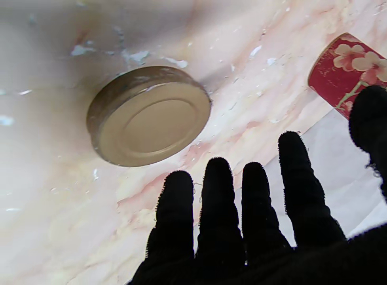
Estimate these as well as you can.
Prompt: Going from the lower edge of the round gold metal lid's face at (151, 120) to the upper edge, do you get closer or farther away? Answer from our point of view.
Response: closer

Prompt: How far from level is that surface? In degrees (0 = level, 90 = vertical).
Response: 0°

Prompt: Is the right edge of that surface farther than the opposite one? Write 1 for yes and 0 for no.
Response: 1

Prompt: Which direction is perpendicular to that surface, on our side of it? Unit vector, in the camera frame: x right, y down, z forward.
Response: [0.53, 0.67, -0.51]

